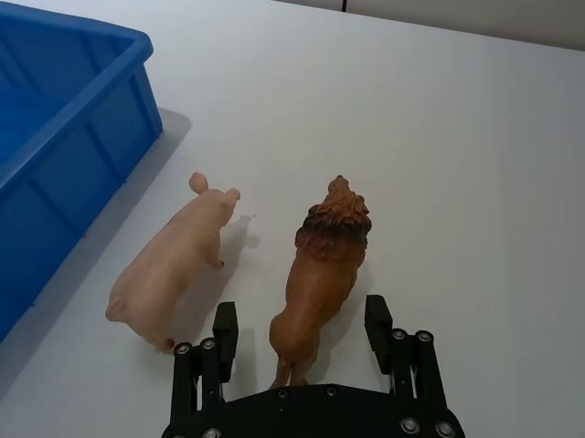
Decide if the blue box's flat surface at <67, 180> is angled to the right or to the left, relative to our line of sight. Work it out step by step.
Normal (right, down, forward): x=0.95, y=0.30, z=-0.08
Result: Right

